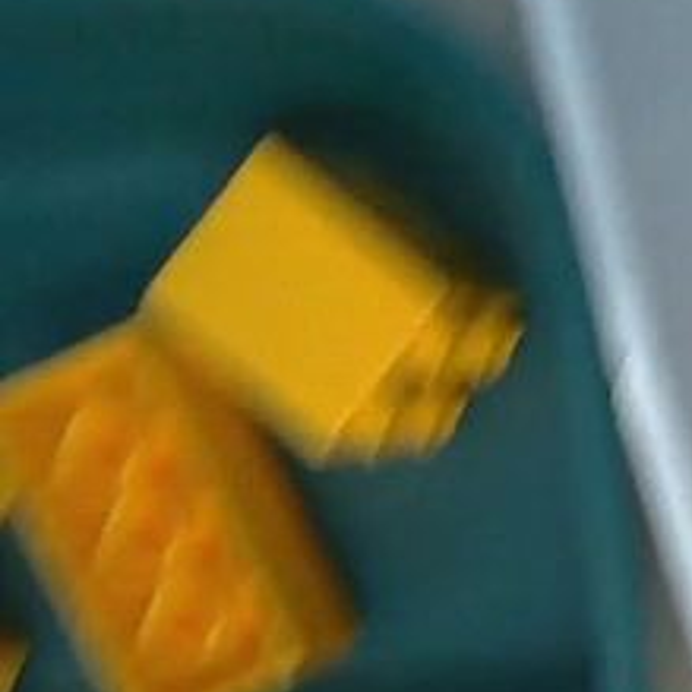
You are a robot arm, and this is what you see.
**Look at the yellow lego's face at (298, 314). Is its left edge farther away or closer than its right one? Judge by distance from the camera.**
farther away

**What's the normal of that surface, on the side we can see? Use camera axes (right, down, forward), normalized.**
[-0.50, 0.02, -0.87]

